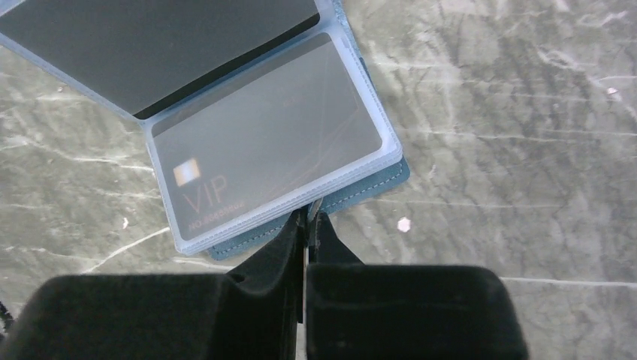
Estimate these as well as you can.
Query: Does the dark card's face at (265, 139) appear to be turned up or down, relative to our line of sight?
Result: up
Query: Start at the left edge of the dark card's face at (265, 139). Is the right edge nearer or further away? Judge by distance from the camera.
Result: nearer
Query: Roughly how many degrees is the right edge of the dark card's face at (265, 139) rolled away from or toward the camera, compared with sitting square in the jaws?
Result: toward by 13 degrees
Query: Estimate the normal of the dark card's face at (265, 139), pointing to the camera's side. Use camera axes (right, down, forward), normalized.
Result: x=-0.25, y=-0.12, z=-0.96
